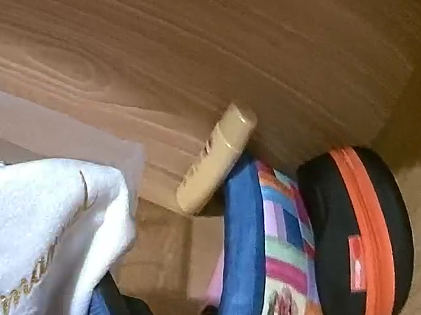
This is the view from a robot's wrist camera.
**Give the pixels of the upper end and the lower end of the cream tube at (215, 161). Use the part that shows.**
(247, 108) and (181, 212)

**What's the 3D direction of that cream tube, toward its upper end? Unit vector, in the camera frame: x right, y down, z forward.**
x=0.49, y=-0.74, z=-0.46

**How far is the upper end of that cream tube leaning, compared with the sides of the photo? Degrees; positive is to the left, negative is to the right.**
-32

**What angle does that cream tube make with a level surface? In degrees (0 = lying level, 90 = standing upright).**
89 deg

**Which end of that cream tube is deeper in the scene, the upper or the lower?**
lower

